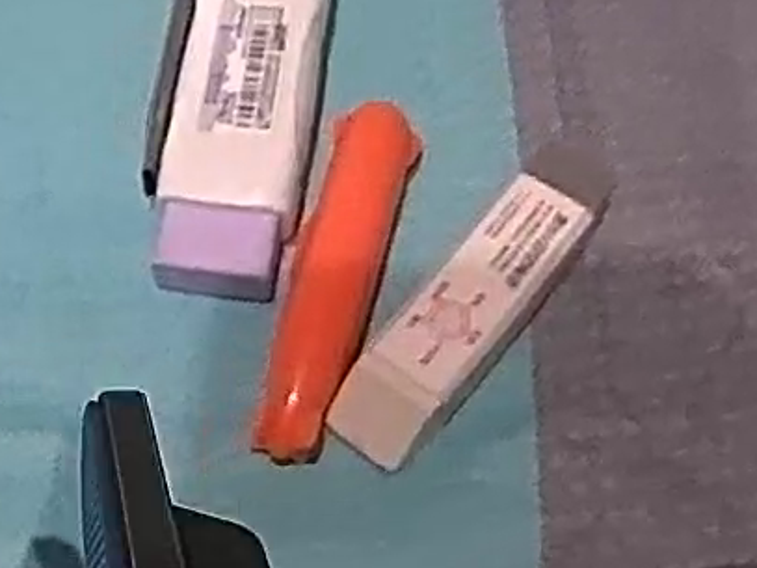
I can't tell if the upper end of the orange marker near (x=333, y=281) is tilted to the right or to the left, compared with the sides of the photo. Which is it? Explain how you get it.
Ends: upper (x=387, y=101); lower (x=273, y=460)
Result: right
